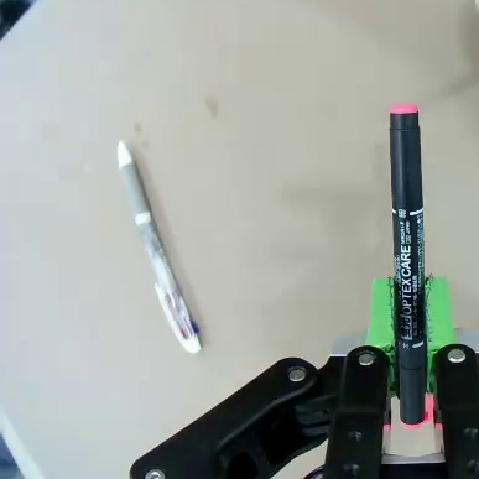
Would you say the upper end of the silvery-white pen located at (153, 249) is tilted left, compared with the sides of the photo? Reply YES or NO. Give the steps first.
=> Ends: upper (122, 141); lower (194, 353)
Result: YES
